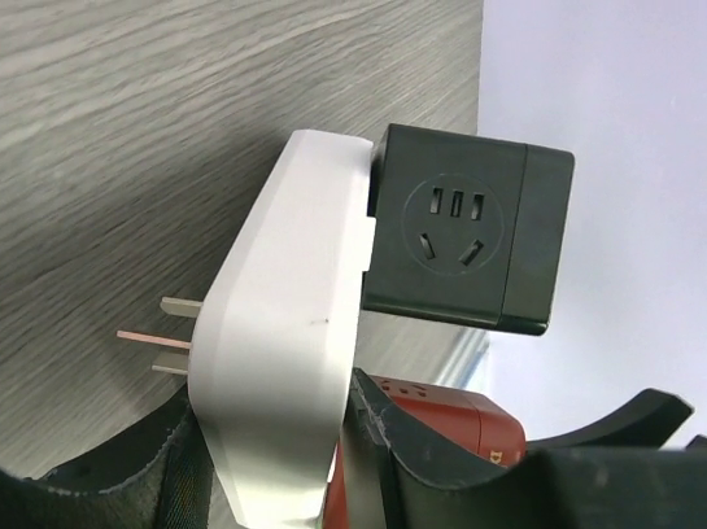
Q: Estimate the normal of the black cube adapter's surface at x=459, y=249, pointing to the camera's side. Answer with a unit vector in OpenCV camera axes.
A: [0.09, -0.08, -0.99]
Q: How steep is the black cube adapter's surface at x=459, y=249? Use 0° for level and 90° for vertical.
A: 59 degrees
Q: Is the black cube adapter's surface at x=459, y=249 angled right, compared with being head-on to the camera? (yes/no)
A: yes
